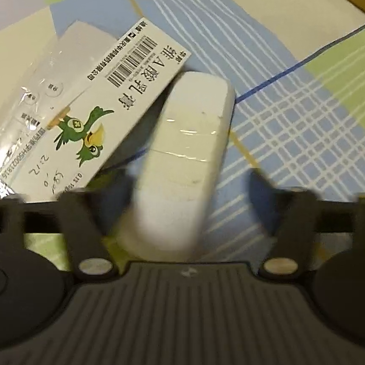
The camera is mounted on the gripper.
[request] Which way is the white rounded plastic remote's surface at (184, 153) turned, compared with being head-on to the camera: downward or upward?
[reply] Up
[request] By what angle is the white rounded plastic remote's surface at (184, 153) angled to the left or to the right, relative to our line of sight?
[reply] 2 degrees left
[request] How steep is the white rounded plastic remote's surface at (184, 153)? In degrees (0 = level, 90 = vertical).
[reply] 1 degree
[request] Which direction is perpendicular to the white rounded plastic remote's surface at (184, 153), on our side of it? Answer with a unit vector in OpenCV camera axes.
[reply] x=-0.04, y=-0.33, z=-0.94
